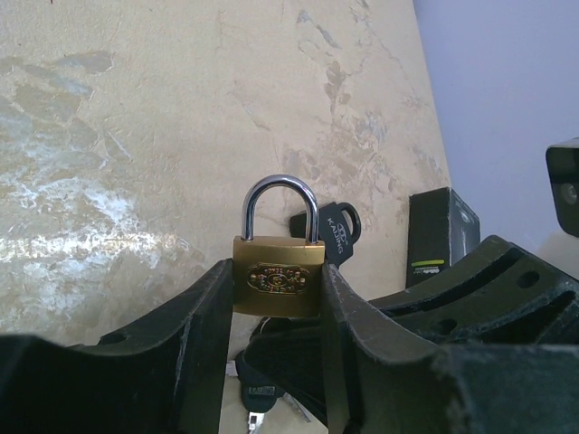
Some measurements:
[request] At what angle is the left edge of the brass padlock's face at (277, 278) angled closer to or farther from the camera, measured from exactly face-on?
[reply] 6° farther
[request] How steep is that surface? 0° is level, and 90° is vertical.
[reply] 52°
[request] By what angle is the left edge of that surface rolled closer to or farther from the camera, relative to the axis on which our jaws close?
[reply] 3° farther
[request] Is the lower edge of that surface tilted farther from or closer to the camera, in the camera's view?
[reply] farther
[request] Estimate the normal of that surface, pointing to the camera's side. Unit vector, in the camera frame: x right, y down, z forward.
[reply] (-0.06, 0.17, -0.98)
